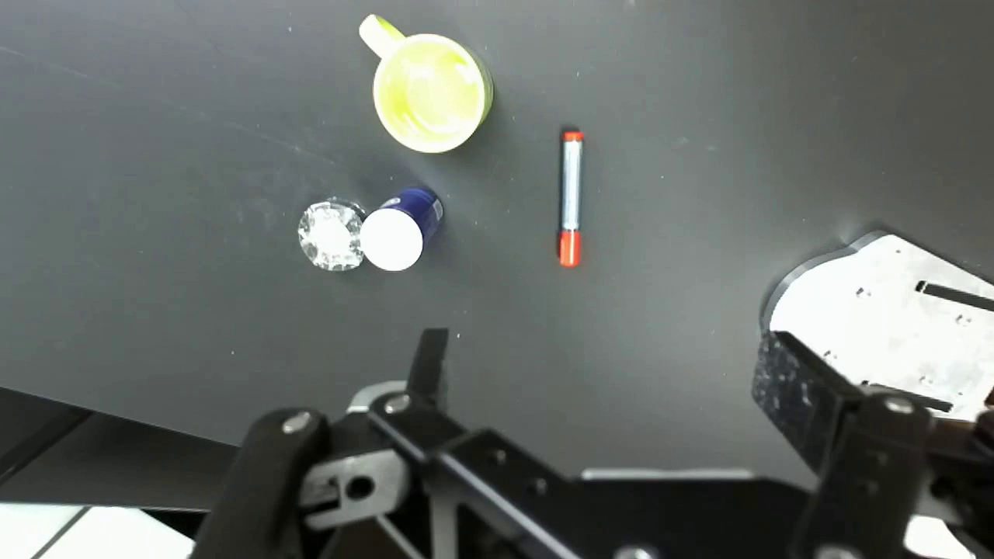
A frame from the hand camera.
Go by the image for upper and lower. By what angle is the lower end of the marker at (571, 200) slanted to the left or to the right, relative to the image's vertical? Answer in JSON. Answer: {"direction": "left", "degrees": 2}
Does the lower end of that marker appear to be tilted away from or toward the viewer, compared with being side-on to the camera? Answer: Away
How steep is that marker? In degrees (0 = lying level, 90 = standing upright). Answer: 0°
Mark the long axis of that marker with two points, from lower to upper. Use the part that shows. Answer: (569, 266) and (573, 131)
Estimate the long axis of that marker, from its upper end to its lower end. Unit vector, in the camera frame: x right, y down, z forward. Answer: (0.02, 0.94, 0.35)
